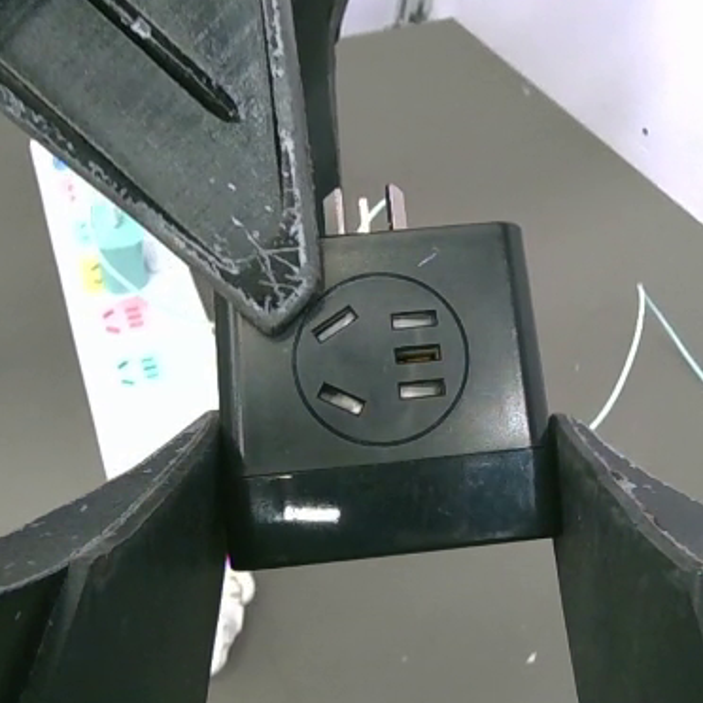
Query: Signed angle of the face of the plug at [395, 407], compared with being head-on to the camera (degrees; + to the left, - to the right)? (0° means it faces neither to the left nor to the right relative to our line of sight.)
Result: -3
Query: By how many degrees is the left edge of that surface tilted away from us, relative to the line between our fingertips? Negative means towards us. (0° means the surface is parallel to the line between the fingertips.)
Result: -4
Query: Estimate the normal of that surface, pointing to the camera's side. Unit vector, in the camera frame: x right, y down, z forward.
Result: (0.00, -0.15, -0.99)
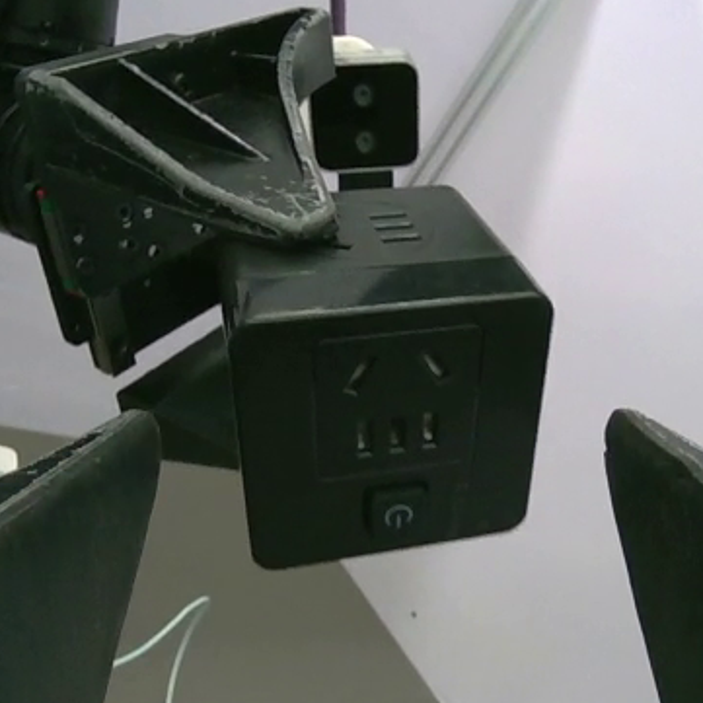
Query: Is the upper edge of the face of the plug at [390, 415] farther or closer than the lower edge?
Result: closer
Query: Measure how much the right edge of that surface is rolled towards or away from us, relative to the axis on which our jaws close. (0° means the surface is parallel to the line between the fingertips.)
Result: 14 degrees away from us
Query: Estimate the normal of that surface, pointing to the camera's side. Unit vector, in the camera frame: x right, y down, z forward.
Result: (0.20, 0.45, -0.87)
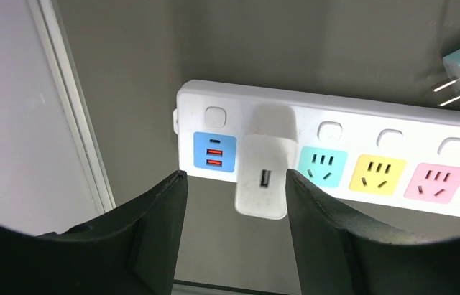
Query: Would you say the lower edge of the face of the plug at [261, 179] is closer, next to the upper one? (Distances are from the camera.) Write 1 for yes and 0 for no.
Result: 0
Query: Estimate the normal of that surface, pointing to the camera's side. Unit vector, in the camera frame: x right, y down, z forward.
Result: (-0.16, 0.50, -0.85)
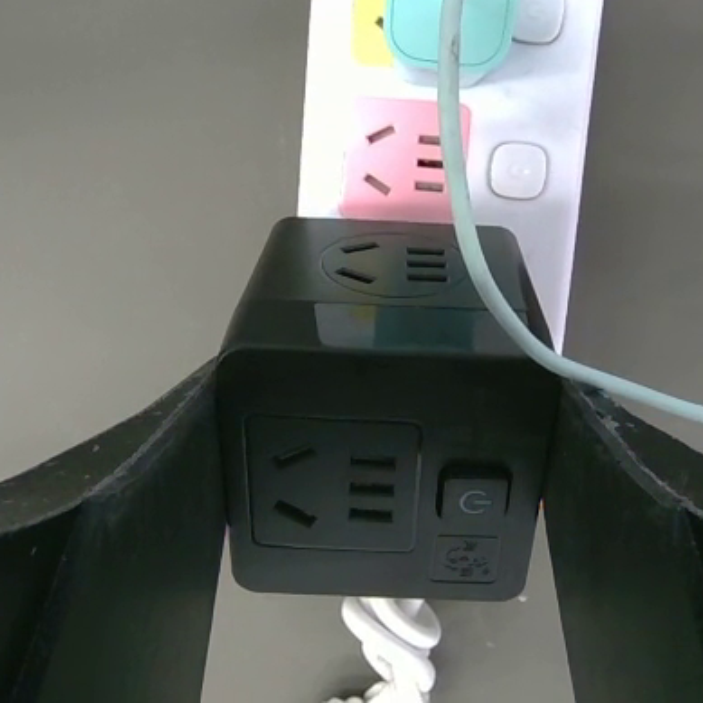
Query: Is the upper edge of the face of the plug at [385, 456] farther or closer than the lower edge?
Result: closer
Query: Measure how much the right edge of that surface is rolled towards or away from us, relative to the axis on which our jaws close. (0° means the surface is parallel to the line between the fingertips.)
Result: 0 degrees
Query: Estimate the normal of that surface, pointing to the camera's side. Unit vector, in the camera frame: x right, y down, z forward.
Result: (-0.06, 0.47, -0.88)
